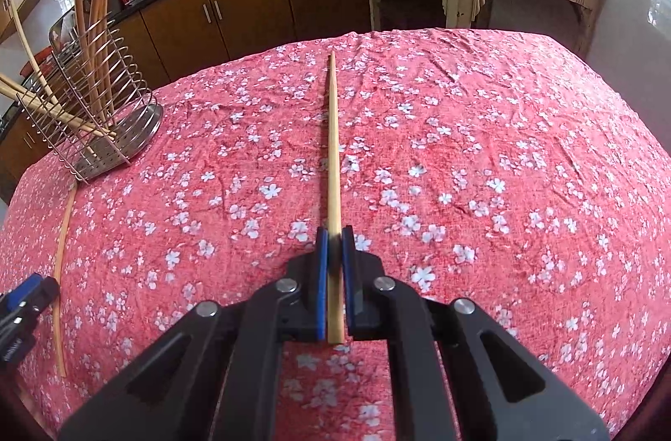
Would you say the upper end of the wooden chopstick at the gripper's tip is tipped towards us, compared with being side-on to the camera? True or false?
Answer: false
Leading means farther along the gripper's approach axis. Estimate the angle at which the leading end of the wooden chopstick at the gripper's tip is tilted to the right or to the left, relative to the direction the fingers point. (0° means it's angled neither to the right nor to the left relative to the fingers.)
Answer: left by 1°
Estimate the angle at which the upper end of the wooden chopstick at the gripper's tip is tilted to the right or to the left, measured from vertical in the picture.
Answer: left by 1°
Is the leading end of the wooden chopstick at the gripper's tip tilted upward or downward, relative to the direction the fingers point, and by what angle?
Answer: up by 36°
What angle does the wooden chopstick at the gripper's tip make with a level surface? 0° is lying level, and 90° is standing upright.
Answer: 0°
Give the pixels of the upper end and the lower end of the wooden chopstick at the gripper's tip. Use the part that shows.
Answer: (332, 51) and (335, 343)
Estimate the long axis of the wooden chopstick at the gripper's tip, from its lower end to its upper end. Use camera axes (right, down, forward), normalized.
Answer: (-0.01, -0.88, 0.47)
